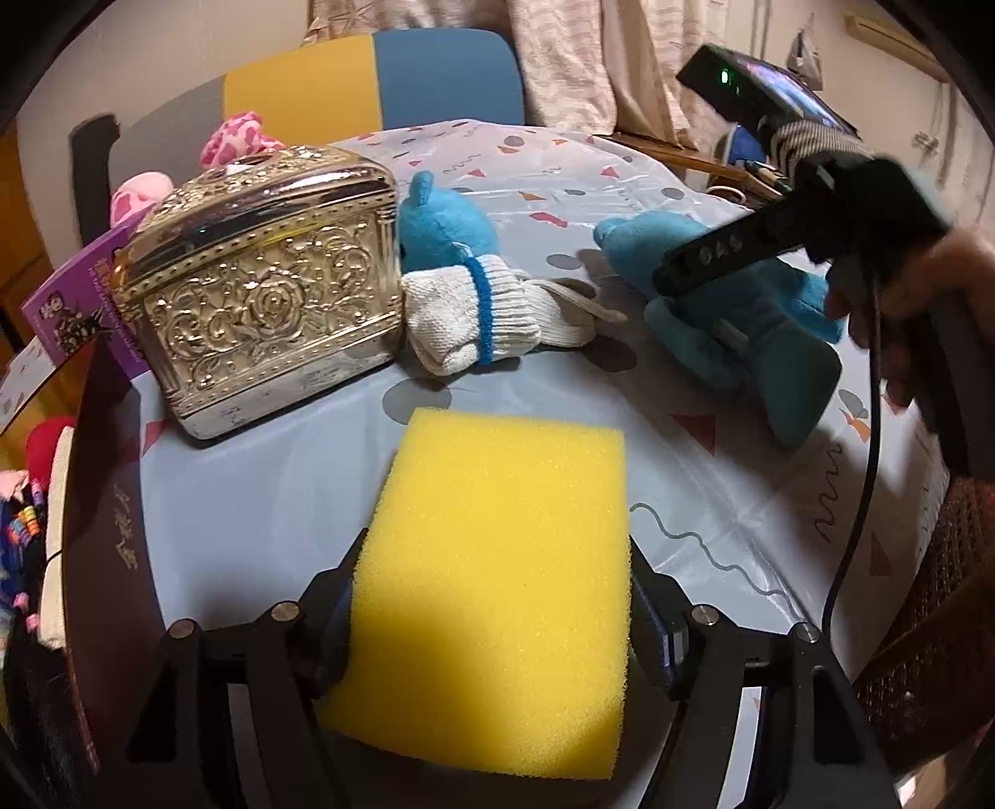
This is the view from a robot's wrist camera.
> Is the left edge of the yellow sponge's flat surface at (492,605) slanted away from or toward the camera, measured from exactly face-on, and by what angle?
1 deg away from the camera
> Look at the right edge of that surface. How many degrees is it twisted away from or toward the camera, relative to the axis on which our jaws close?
1 deg toward the camera
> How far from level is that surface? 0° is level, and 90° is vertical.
4 deg
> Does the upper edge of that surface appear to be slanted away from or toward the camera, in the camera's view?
Away from the camera
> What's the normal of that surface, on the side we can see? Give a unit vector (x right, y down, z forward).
[0.00, -0.73, -0.68]
